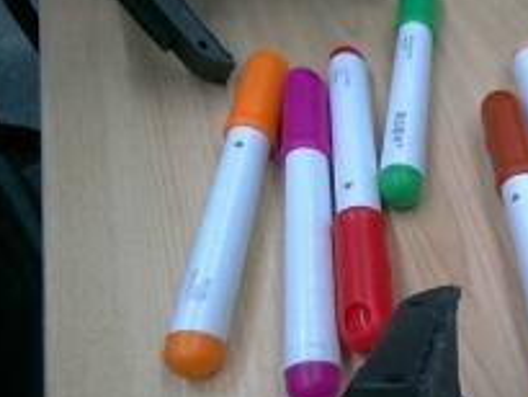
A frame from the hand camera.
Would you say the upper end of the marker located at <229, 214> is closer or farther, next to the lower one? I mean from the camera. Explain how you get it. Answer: Ends: upper <270, 51>; lower <188, 377>
Axis, lower to upper (right, down, forward): (0.18, -0.78, 0.60)
Result: farther
